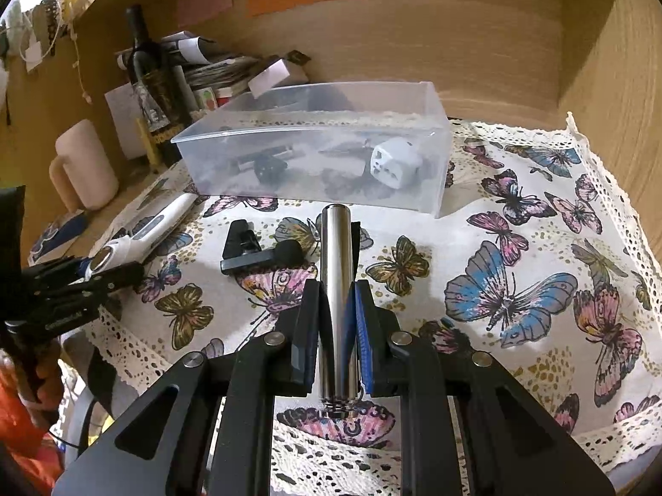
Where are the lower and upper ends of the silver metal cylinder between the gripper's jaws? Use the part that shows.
[338, 417] and [337, 204]

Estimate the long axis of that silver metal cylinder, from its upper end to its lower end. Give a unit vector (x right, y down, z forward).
(-0.01, 0.86, -0.51)

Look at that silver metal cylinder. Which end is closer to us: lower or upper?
lower

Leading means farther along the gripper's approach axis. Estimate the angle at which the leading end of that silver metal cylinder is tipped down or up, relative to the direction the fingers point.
40 degrees up

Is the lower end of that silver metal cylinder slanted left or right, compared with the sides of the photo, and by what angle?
0 degrees

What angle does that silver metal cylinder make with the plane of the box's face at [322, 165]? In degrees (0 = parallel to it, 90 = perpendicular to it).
74 degrees

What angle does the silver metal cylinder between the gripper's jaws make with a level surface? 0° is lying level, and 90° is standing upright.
11 degrees

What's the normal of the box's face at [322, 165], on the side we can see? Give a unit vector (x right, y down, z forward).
(-0.25, 0.76, -0.60)

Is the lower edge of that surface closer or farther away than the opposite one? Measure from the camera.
farther away

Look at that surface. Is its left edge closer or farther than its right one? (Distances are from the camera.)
farther

